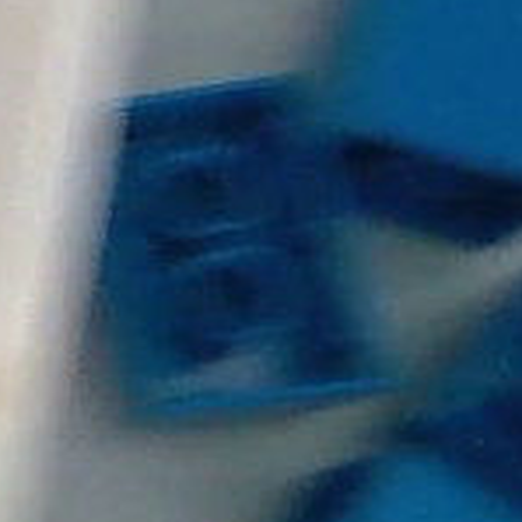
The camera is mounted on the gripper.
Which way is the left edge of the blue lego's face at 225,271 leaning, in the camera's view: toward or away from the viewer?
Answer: Toward
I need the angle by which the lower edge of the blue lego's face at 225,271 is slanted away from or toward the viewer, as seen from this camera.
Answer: 8 degrees toward
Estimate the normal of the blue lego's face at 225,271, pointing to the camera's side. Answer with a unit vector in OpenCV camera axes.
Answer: x=0.18, y=-0.14, z=-0.97
